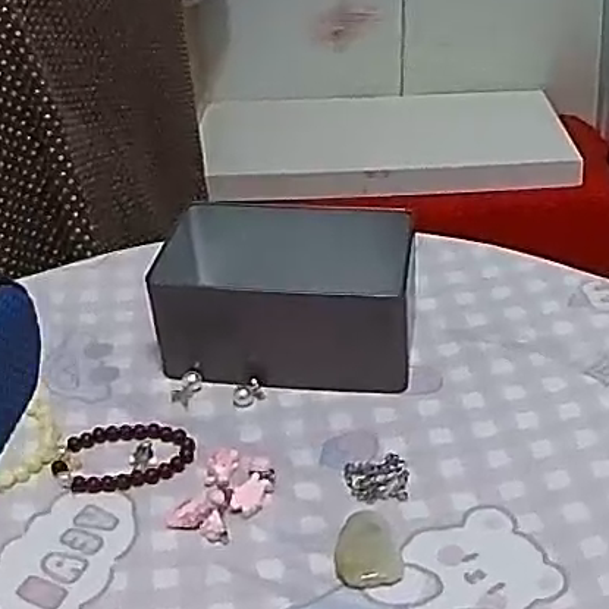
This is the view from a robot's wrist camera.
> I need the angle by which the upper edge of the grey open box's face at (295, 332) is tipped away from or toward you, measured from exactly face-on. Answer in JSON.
{"direction": "toward", "degrees": 38}
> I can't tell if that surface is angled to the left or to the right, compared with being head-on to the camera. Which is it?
Left.
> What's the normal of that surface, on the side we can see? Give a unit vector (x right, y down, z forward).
[-0.18, 0.57, -0.80]
